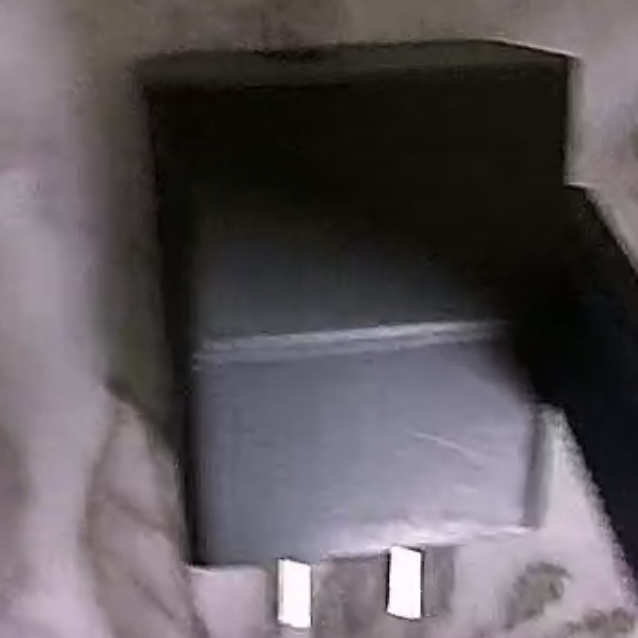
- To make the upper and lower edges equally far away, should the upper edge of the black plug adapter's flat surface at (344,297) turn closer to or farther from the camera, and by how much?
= Turn it farther from the camera by 25 deg
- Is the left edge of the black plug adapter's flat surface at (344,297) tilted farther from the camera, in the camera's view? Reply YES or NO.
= NO
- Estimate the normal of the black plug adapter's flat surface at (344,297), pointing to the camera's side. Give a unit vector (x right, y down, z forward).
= x=0.12, y=0.44, z=-0.89
